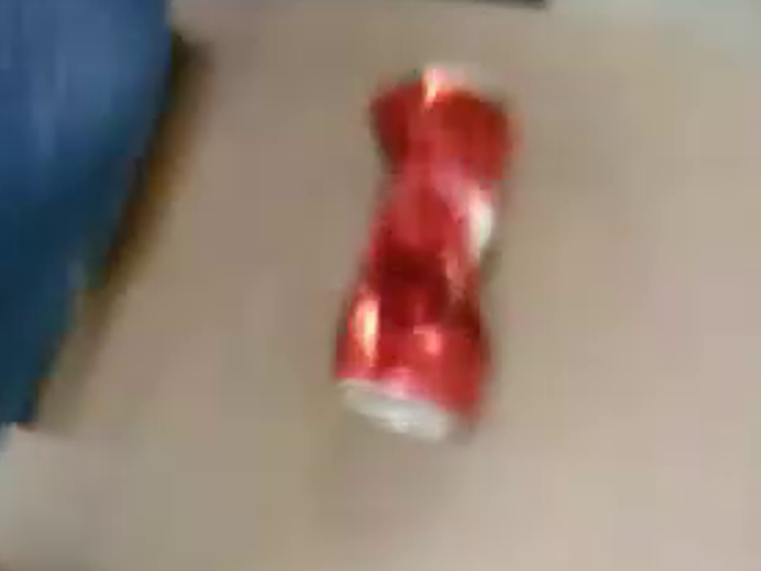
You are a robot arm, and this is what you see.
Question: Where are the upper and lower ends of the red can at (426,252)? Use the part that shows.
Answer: (445,70) and (398,433)

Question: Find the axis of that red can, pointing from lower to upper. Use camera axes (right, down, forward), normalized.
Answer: [0.17, -0.93, 0.34]

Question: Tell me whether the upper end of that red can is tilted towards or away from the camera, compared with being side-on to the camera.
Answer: away from the camera

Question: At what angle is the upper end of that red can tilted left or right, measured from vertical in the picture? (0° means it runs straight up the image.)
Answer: 7° right

